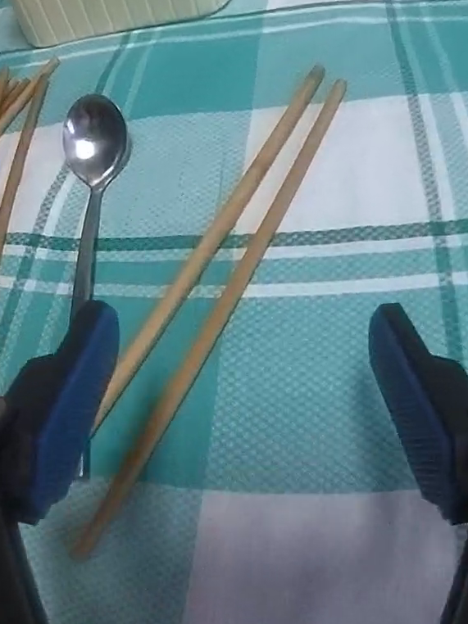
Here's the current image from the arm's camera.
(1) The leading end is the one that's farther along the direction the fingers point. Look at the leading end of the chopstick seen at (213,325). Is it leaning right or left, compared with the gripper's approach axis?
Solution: Right
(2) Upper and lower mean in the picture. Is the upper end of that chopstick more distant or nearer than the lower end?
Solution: More distant
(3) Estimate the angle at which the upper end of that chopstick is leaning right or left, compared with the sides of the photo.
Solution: 29 degrees right
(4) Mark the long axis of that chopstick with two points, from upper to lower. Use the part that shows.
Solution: (343,81) and (77,558)
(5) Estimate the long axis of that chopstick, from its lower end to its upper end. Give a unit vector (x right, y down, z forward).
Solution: (0.44, -0.83, 0.33)
